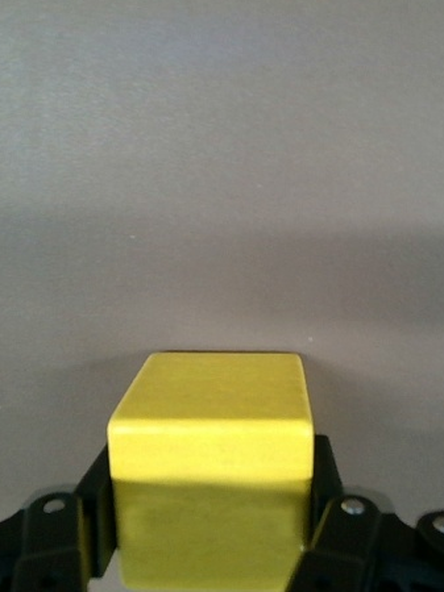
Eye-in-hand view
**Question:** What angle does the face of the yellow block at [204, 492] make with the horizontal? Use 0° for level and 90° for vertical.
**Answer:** 4 degrees.

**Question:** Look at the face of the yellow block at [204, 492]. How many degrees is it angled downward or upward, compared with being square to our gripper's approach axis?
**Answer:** Downward by 2 degrees.

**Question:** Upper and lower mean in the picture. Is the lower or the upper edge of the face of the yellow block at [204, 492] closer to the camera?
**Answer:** The upper edge.

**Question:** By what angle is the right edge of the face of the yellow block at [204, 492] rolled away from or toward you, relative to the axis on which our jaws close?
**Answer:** Toward me by 1 degree.

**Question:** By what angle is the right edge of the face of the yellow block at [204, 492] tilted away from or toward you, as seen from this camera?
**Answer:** Toward me by 6 degrees.

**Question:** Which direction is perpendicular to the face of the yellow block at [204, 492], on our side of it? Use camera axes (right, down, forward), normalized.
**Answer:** (-0.07, 0.18, -0.98)

